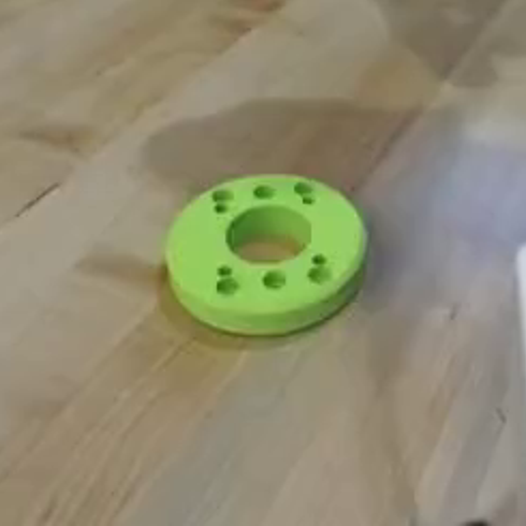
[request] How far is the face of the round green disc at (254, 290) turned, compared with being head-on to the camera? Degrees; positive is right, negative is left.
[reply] -5
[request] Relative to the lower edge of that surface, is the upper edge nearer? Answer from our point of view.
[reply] nope
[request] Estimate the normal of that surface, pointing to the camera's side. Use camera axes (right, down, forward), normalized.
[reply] [-0.05, -0.67, -0.74]
